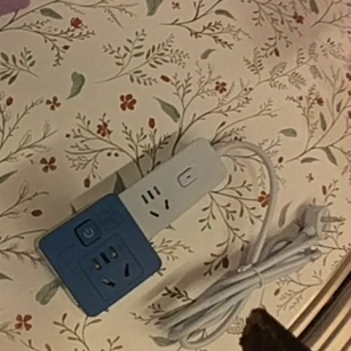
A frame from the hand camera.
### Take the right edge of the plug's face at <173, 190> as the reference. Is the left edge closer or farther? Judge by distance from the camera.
Closer

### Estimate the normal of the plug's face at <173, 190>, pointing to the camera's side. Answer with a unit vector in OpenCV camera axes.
x=0.41, y=-0.17, z=-0.90

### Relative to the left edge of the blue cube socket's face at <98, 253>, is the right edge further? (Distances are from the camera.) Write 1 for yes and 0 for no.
1

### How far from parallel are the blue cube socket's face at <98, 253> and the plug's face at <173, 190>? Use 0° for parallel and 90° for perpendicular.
1°

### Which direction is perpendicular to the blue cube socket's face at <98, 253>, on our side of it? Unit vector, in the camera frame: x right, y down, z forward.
x=0.40, y=-0.17, z=-0.90

